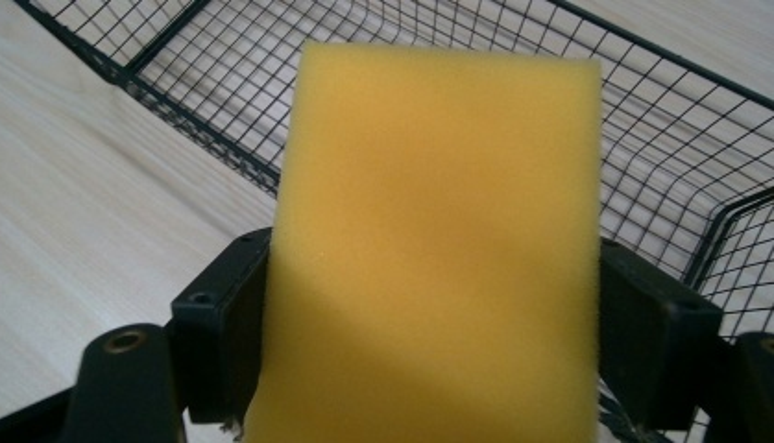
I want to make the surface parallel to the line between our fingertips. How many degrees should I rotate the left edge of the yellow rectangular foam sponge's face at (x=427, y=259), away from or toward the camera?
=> turn it toward the camera by 3°
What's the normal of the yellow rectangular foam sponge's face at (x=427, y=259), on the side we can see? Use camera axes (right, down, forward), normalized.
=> (-0.03, -0.11, -0.99)
